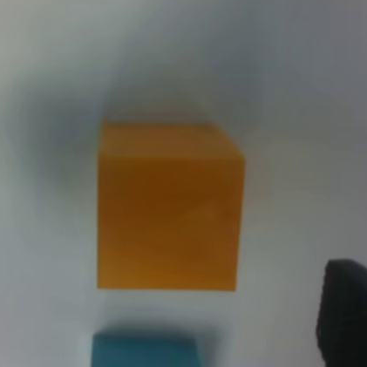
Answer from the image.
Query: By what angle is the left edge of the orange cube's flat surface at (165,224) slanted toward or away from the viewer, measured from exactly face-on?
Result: toward by 8°
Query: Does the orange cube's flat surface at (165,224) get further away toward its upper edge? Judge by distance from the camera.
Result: no
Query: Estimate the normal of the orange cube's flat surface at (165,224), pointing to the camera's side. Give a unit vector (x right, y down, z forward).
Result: x=0.17, y=0.32, z=-0.93
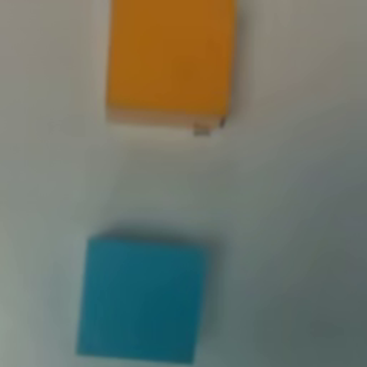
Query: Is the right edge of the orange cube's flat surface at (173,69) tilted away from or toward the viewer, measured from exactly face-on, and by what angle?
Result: away by 6°
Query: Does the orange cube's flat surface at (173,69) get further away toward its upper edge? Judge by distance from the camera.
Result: yes
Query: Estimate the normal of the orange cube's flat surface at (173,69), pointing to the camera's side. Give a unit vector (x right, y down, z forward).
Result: x=0.11, y=-0.12, z=-0.99
